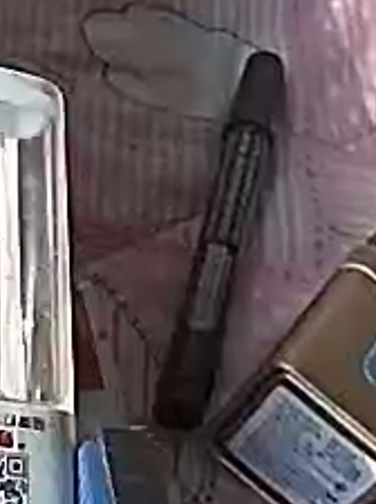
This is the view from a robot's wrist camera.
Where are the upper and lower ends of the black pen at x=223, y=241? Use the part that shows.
x=272, y=52 and x=171, y=429
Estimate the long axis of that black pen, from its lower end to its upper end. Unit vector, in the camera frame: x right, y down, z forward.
[0.22, -0.75, 0.63]
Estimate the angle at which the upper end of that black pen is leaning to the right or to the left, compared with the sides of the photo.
15 degrees to the right
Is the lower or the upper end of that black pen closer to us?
the lower end
